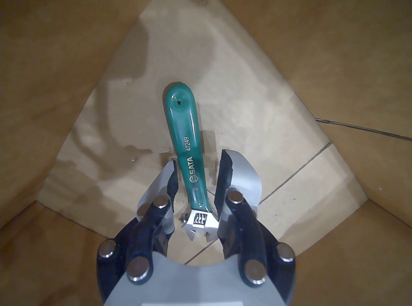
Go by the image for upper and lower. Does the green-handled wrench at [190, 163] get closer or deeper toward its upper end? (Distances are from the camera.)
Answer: closer
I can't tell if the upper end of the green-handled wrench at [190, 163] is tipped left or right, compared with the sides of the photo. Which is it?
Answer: left
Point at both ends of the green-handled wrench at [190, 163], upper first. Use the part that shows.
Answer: [174, 83] and [206, 241]
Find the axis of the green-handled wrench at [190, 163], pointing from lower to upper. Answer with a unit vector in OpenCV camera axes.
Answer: (-0.14, -0.93, -0.35)
